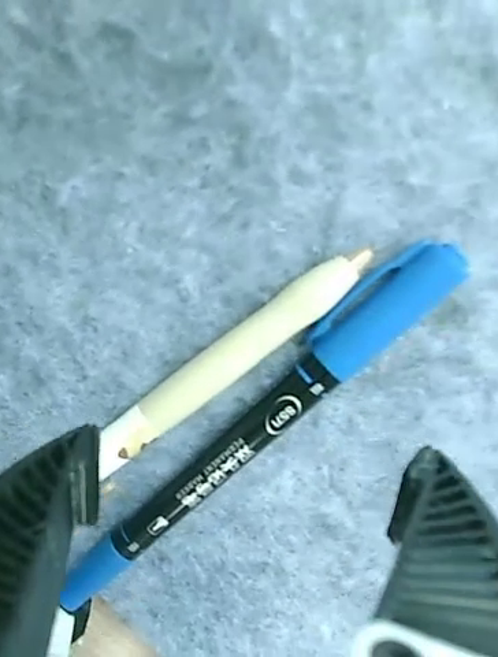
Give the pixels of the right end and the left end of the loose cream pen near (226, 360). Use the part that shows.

(370, 248) and (90, 466)

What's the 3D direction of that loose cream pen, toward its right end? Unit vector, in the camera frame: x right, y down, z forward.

x=0.78, y=-0.62, z=-0.06

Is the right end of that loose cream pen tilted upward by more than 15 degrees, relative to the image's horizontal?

Yep

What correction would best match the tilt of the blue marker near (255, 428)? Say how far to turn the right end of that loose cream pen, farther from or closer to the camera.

Turn it 3 degrees closer to the camera

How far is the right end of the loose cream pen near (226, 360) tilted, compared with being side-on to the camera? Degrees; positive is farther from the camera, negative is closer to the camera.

-7

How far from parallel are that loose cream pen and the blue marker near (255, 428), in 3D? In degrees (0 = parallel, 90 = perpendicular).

6 degrees

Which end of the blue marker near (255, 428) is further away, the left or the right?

Left

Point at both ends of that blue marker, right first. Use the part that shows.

(455, 246) and (61, 605)

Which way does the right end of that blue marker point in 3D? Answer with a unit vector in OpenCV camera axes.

x=0.71, y=-0.70, z=-0.11

